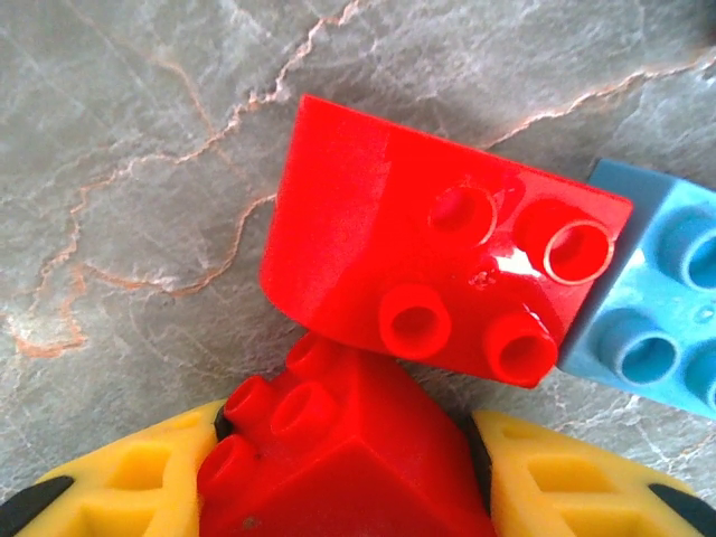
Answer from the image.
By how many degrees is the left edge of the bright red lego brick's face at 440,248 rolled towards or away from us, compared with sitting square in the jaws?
0°
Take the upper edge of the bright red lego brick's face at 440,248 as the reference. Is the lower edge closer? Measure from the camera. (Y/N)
N
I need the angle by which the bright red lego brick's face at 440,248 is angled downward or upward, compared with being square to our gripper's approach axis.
Upward by 6°
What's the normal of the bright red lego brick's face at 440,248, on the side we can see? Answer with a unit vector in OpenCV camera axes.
x=-0.01, y=0.34, z=-0.94
